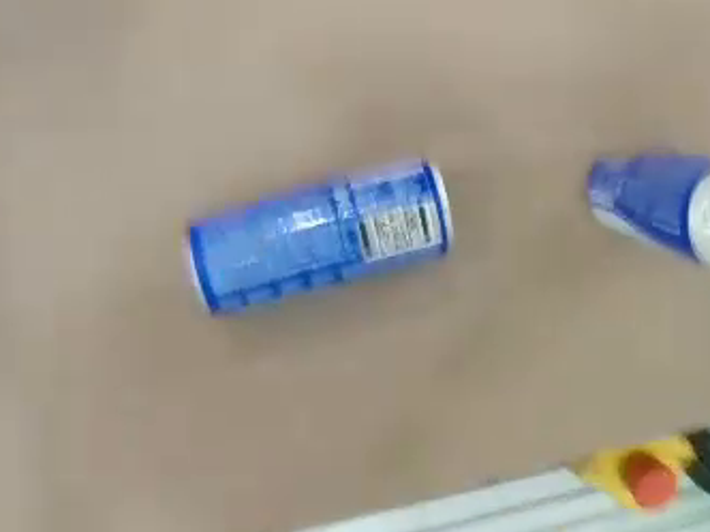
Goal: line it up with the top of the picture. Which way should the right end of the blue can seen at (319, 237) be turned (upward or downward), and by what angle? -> Turn it down by 15°
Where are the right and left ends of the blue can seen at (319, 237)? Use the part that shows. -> (448, 204) and (192, 275)
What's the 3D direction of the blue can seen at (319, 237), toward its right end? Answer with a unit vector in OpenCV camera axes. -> [0.97, -0.26, 0.03]
